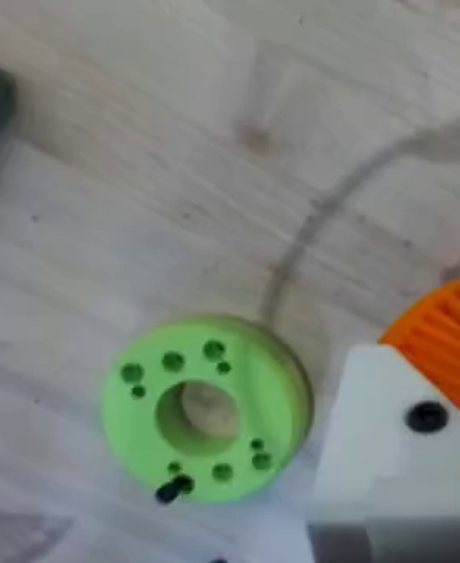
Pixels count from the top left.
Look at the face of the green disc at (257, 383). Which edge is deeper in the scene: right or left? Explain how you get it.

Normal (right, down, forward): x=-0.38, y=0.20, z=-0.90
Result: The left edge.

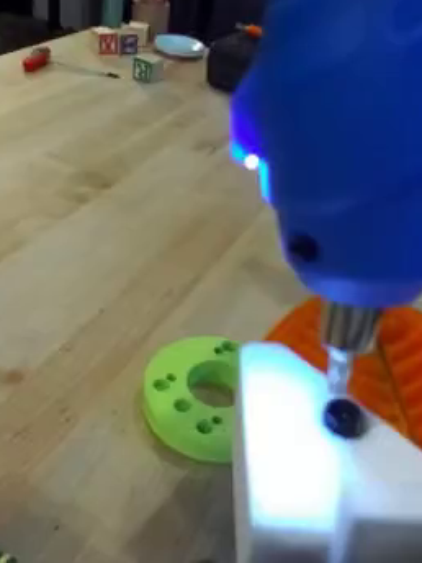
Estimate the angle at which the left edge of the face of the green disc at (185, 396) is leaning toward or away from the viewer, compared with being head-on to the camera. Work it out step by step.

Normal (right, down, forward): x=0.13, y=-0.79, z=-0.60
Result: 8° toward the viewer.

